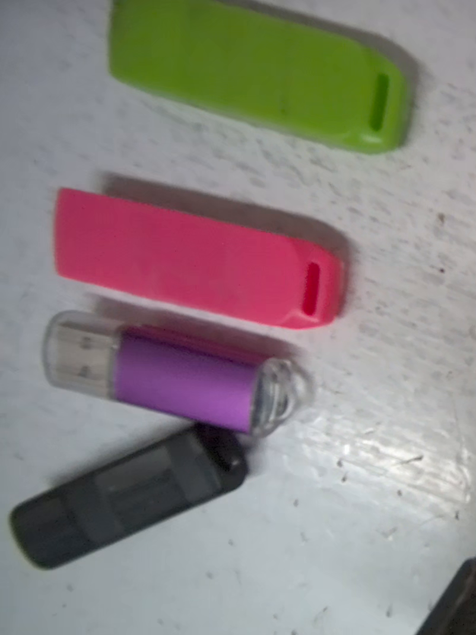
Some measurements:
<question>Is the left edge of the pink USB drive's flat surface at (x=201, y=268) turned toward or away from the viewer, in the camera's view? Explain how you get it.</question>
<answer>Normal (right, down, forward): [-0.64, 0.07, -0.76]
Result: away</answer>
